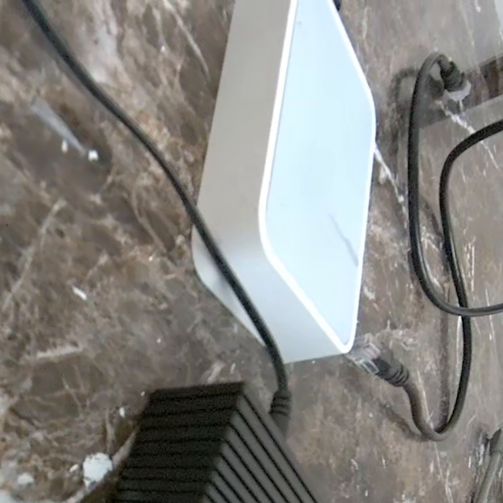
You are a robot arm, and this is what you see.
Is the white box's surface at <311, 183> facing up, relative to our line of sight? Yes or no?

yes

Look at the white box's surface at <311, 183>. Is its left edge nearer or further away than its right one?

nearer

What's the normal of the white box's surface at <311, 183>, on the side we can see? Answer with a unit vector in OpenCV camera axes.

[0.85, -0.27, -0.45]

